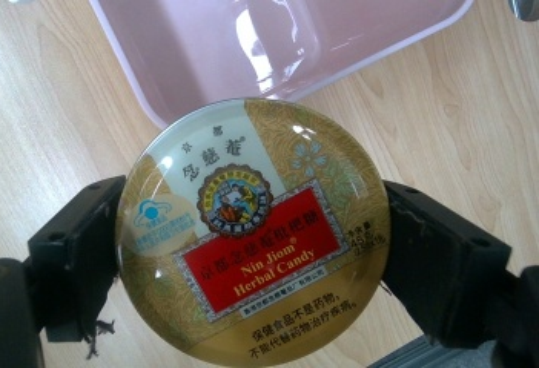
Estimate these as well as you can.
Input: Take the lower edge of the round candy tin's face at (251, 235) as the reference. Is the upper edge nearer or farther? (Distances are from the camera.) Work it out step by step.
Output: Normal (right, down, forward): (0.21, 0.13, -0.97)
Result: Nearer
